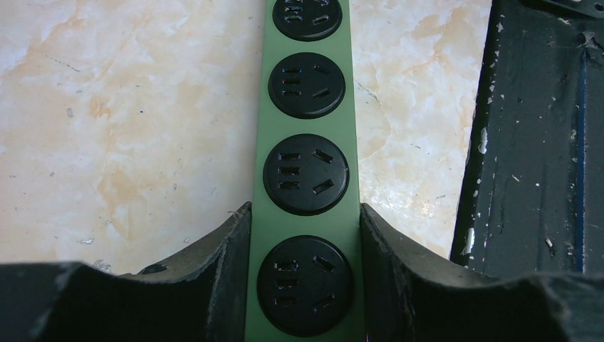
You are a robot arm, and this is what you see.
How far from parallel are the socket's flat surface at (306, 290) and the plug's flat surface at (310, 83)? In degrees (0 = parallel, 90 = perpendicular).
1°
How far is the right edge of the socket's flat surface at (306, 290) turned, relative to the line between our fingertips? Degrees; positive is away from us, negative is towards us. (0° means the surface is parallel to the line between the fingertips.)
1
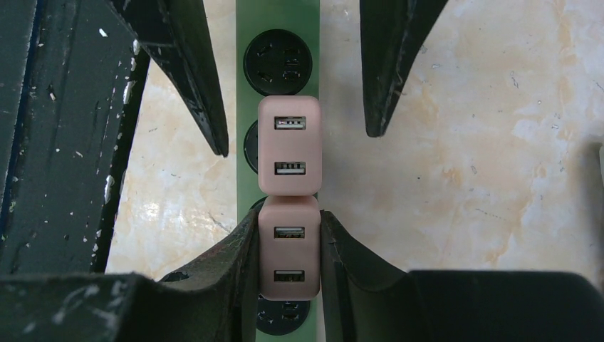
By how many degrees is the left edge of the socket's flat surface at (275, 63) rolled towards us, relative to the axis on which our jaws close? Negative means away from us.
0
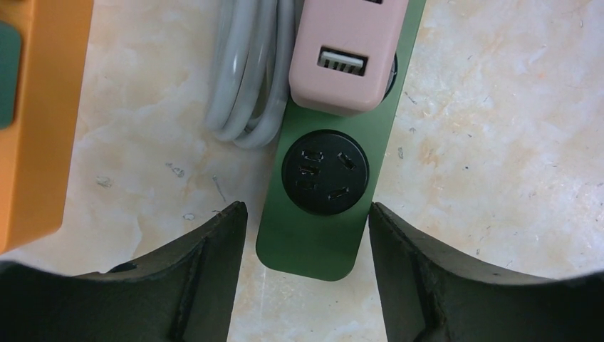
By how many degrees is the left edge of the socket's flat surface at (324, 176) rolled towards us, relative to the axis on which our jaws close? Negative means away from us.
3
